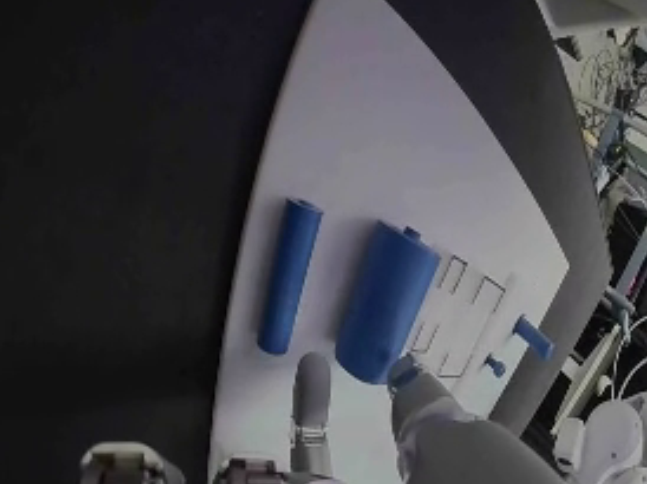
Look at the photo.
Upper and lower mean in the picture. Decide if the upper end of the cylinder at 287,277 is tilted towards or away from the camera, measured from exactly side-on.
towards
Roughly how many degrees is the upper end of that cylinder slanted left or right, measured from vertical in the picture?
12 degrees right
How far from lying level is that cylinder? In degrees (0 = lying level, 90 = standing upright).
0 degrees
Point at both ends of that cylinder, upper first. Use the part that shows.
305,201 and 272,353
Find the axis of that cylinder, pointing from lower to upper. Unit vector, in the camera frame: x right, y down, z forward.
x=0.30, y=-0.94, z=-0.16
